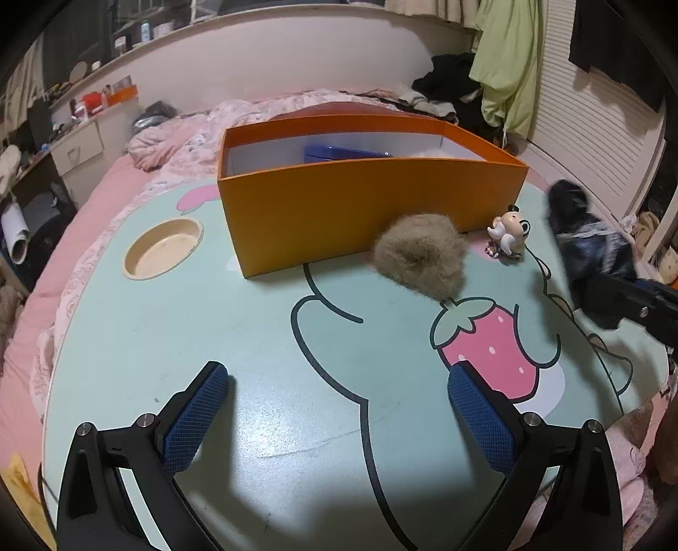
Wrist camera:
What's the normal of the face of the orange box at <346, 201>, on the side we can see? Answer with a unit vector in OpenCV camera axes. (0.33, 0.71, -0.62)
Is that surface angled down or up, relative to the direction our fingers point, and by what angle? Down by 36°
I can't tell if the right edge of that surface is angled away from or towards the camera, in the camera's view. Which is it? Away
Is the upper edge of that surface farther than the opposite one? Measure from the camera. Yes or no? No
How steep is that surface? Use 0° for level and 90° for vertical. 87°
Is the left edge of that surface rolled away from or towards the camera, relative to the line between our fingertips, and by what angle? Towards by 19°
